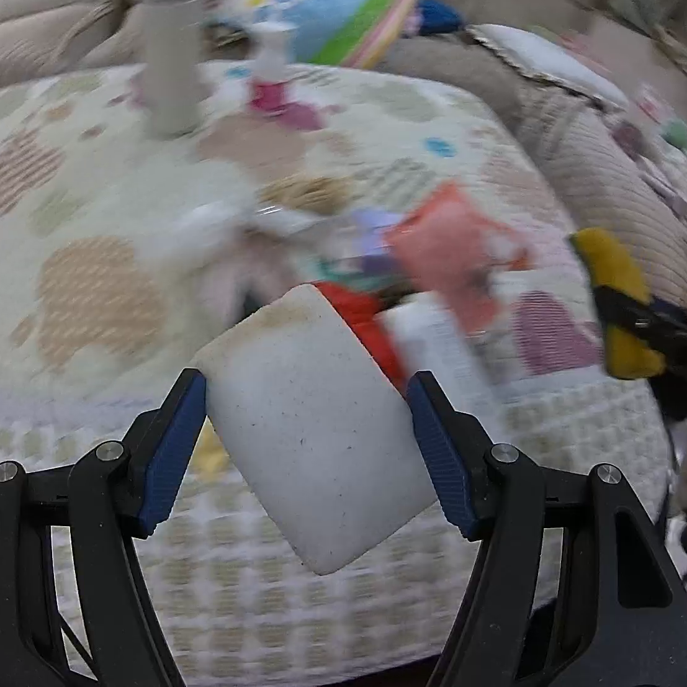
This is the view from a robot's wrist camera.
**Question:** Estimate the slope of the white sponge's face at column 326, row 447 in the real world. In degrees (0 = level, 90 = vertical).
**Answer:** 16 deg

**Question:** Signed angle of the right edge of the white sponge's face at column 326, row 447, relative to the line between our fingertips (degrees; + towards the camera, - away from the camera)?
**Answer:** 6

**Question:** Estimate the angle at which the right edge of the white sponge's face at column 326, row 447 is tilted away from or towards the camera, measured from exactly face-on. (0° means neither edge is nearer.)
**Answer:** 3 deg towards the camera

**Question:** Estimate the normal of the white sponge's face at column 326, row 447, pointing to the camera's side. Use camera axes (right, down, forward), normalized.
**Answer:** [-0.01, -0.31, -0.95]

